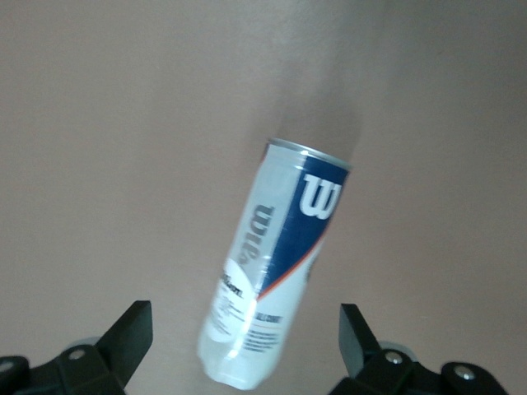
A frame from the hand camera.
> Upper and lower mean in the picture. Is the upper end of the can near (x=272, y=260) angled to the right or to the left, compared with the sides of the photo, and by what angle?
to the right by 20 degrees
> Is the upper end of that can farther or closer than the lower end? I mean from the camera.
closer
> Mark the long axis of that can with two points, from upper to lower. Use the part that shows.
(x=313, y=149) and (x=226, y=384)
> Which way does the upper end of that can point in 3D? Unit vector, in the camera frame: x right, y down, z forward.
(0.34, -0.94, -0.09)
